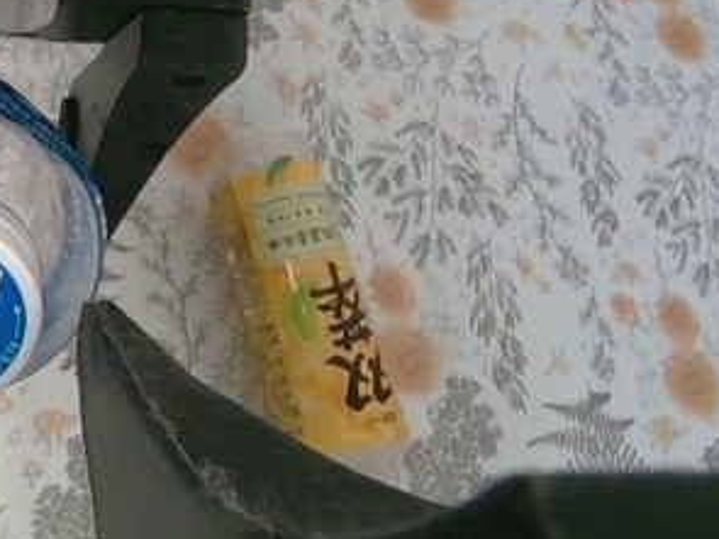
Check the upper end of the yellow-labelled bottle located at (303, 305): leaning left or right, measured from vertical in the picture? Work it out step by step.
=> Ends: upper (247, 141); lower (362, 480)
Result: Left.
